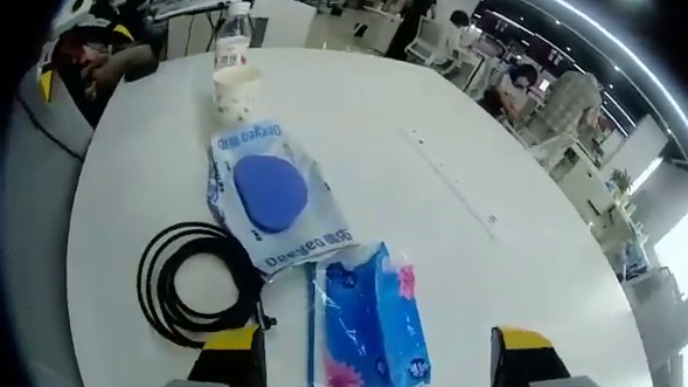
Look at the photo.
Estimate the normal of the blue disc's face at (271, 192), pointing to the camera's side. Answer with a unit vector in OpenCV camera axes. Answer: (0.23, -0.64, -0.73)
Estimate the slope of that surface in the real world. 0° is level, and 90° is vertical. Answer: 2°
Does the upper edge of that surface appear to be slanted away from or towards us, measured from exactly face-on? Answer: away
